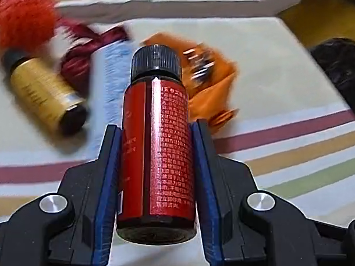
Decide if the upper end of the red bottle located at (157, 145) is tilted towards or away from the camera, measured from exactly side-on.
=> Away from the camera
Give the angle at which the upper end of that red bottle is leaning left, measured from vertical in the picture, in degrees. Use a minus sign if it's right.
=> 2
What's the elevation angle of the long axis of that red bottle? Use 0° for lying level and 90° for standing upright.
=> 6°
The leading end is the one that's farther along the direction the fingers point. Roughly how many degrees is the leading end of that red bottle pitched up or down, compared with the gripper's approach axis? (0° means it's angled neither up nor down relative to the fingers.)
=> Up by 31°
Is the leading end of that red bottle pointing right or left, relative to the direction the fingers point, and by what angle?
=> Left by 2°
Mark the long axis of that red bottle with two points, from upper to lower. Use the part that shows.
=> (154, 45) and (161, 245)
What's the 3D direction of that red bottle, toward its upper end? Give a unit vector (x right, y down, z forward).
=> x=-0.06, y=-0.87, z=0.49
